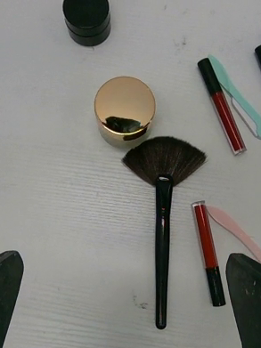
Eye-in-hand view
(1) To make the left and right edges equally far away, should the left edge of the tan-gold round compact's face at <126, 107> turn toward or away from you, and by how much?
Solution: 0°.
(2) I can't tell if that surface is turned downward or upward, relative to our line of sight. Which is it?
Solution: Upward.
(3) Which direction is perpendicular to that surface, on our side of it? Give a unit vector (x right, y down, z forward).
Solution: x=0.00, y=-0.17, z=-0.99
